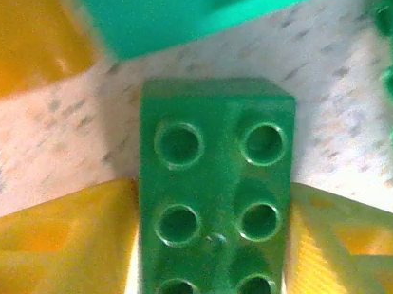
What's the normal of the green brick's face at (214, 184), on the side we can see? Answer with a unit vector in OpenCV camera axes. [0.03, 0.38, -0.93]
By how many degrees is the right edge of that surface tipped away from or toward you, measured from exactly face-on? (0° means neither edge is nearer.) 5° away
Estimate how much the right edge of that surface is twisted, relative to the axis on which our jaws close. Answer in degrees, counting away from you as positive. 3
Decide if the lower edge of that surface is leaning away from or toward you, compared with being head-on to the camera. Away
